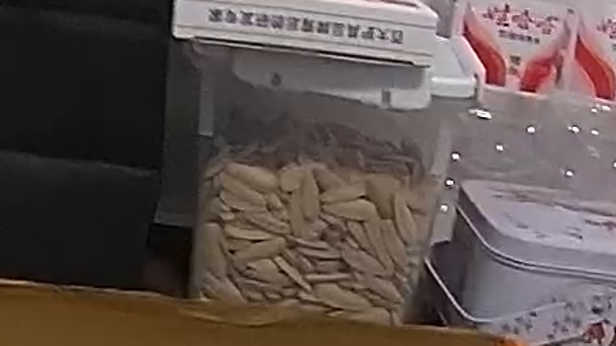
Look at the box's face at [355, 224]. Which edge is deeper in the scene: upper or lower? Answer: the lower edge
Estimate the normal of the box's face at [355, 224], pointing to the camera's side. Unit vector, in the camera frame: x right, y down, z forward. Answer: [-0.02, 0.31, -0.95]
